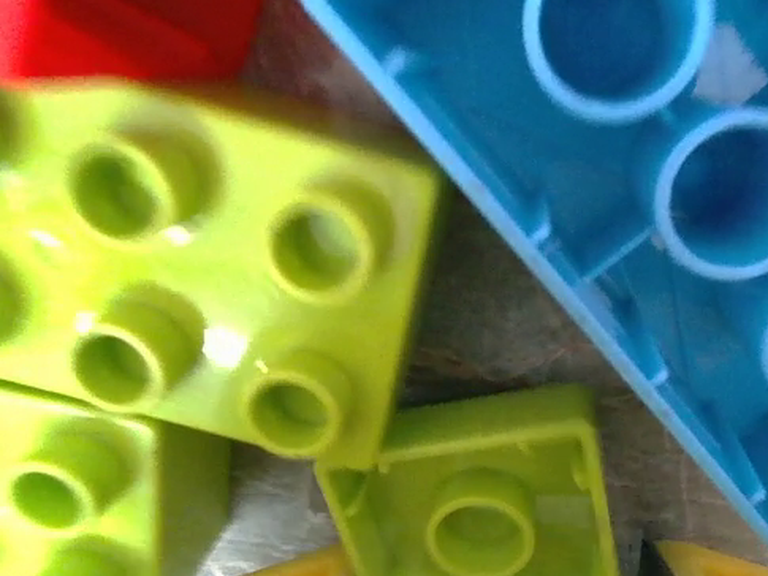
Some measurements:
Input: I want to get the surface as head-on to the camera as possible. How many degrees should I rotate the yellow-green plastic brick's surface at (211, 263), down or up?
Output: turn it 20 deg up
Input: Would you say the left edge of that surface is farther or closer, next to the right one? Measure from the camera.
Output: farther
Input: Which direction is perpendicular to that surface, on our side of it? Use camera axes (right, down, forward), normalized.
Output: [-0.22, 0.34, -0.92]
